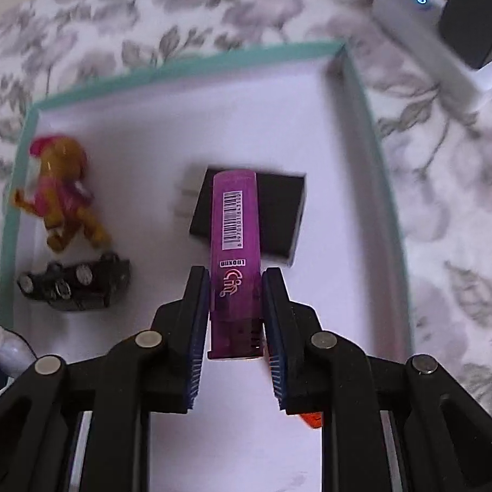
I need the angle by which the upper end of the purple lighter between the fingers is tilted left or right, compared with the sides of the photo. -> left by 3 degrees
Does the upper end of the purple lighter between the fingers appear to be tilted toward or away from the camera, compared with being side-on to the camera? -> away from the camera
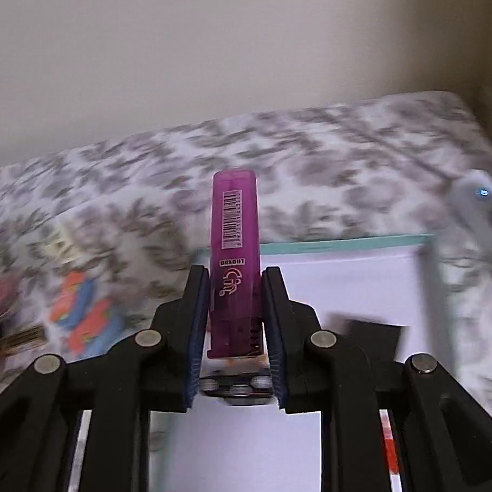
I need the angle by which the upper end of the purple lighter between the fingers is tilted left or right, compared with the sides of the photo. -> right by 1 degree
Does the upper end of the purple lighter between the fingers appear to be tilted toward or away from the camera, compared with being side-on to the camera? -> away from the camera
